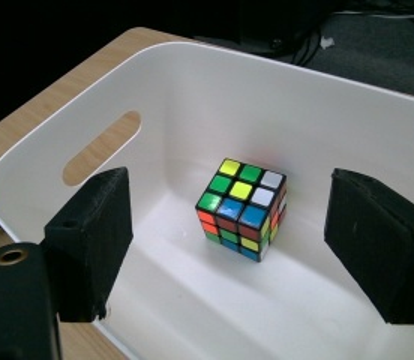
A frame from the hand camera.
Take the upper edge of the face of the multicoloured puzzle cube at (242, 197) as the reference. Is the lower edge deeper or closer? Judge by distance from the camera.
closer

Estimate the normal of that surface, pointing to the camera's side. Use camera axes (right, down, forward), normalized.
x=-0.17, y=-0.59, z=-0.79

